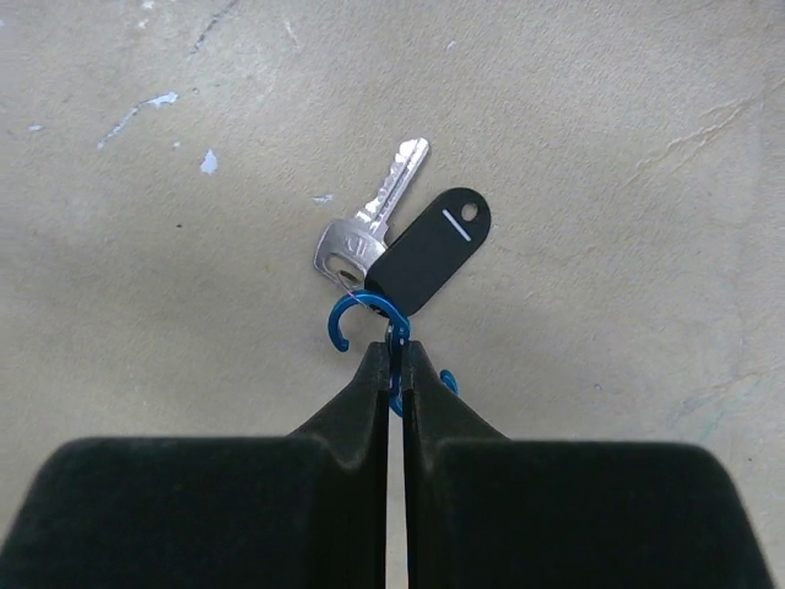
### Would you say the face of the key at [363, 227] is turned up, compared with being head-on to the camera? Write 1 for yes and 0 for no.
0

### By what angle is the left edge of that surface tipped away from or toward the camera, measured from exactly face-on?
6 degrees away.

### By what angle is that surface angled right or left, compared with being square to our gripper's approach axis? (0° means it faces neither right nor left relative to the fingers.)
1 degree left.

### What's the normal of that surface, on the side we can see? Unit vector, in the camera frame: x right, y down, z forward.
(-0.04, 0.28, -0.96)

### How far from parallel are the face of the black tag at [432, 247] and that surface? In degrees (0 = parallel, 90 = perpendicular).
7 degrees.

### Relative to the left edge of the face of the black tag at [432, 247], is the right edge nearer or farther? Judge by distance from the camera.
Farther.

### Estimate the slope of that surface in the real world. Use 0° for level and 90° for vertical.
5 degrees.

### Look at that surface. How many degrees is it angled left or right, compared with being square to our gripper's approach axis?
7 degrees right.

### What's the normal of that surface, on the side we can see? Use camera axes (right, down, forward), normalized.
(0.08, 0.28, -0.96)

